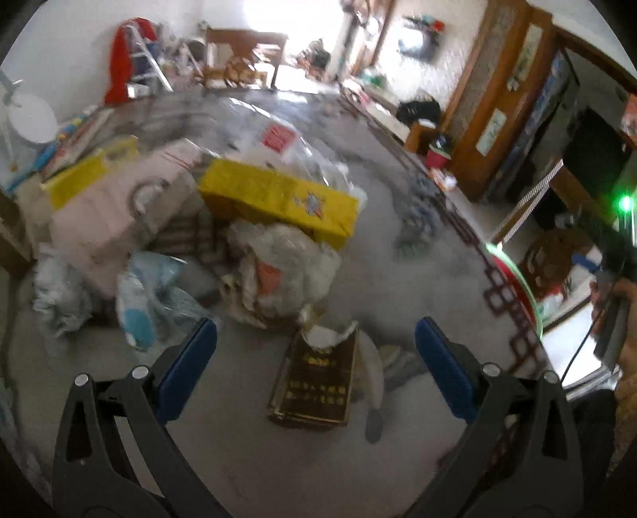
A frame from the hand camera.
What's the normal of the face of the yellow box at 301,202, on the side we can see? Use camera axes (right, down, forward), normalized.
[0.16, -0.24, -0.96]
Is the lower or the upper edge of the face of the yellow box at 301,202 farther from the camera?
Upper.
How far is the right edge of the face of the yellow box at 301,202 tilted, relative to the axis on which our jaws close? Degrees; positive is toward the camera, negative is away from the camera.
-8
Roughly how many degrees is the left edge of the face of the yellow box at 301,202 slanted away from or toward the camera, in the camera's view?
Toward by 6°.
